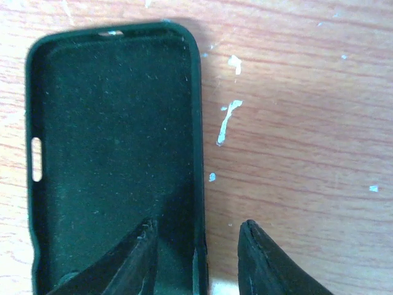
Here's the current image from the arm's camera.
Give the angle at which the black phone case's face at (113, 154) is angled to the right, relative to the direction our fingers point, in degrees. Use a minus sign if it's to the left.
-8
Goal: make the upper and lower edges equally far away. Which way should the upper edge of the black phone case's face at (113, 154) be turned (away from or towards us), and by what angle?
Turn it 3 deg away from us
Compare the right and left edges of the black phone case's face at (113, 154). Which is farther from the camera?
Left
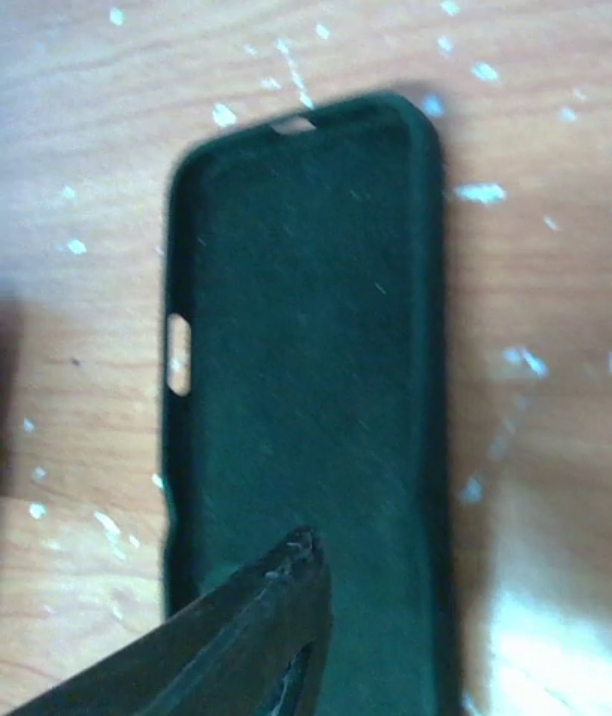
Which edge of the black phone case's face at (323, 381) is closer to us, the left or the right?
Right
